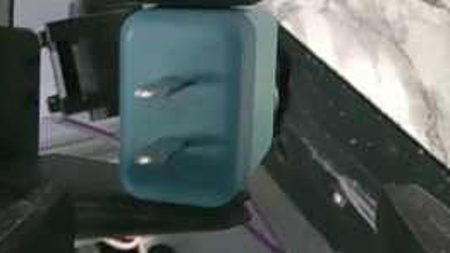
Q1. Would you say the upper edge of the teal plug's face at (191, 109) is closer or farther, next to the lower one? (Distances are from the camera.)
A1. closer

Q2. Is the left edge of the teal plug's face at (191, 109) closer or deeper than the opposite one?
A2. deeper

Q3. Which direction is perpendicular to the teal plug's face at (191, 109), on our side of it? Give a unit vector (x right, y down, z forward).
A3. (-0.27, 0.18, -0.95)

